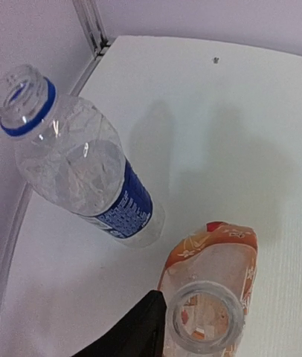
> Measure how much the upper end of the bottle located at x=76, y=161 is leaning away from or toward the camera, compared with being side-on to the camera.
50 deg toward
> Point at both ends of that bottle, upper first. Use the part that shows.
x=8, y=72 and x=154, y=241
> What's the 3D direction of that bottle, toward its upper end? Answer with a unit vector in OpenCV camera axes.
x=-0.31, y=-0.51, z=-0.80
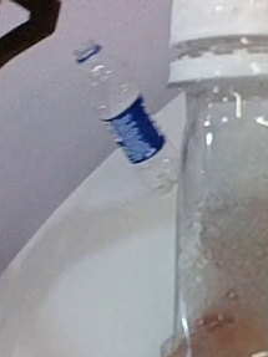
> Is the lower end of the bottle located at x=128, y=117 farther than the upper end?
Yes
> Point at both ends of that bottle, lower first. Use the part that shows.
x=171, y=190 and x=88, y=42
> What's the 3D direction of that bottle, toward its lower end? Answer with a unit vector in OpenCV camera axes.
x=0.50, y=0.73, z=0.47
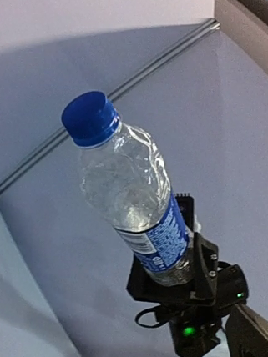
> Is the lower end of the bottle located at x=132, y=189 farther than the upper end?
Yes
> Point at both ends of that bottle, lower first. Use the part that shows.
x=179, y=286 and x=84, y=93
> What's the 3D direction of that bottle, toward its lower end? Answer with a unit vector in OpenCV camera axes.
x=0.34, y=0.72, z=0.61
